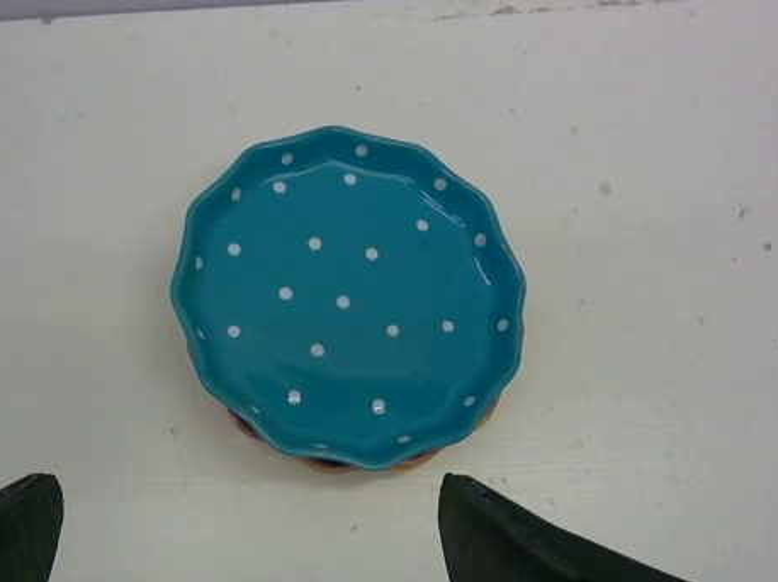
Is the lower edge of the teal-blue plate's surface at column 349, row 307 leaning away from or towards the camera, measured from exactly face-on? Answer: Towards.
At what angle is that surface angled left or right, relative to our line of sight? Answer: 13 degrees right.
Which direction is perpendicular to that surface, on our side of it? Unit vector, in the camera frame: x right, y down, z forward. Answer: [0.27, -0.37, -0.89]
